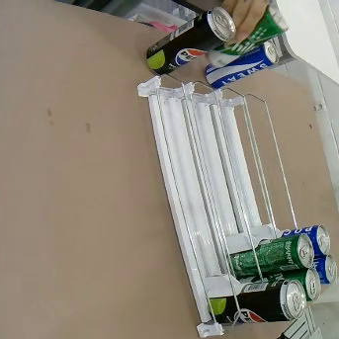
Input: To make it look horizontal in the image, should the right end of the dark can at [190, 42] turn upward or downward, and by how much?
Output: turn it down by 31 deg
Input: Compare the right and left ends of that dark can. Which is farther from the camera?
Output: left
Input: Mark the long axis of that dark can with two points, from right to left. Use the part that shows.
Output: [232, 18] and [149, 67]
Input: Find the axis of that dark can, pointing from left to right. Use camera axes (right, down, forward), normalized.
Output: (0.69, -0.29, -0.66)
